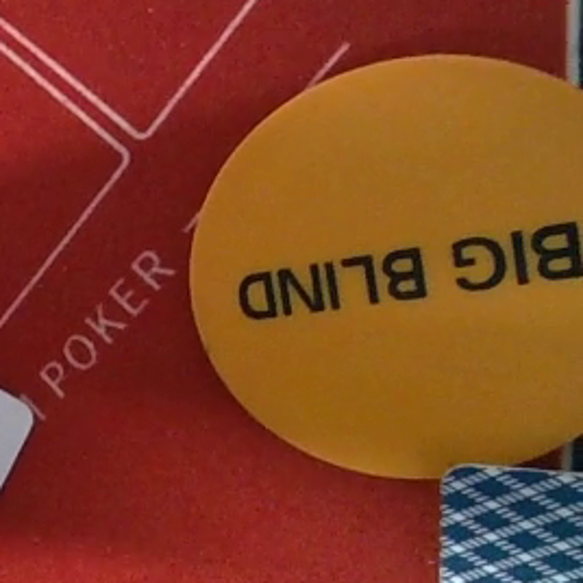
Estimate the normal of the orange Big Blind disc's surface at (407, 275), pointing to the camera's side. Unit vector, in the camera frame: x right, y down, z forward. x=-0.20, y=0.09, z=-0.98
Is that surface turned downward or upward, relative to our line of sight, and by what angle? 4 deg downward
